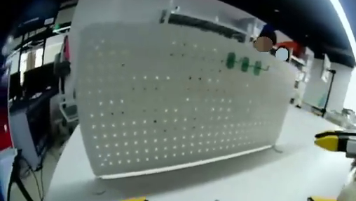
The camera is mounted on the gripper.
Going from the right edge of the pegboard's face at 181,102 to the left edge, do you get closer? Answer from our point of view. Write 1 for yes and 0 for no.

1

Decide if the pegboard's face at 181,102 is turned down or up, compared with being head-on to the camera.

Down

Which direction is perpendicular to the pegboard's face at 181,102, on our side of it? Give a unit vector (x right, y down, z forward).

(0.28, 0.27, -0.92)

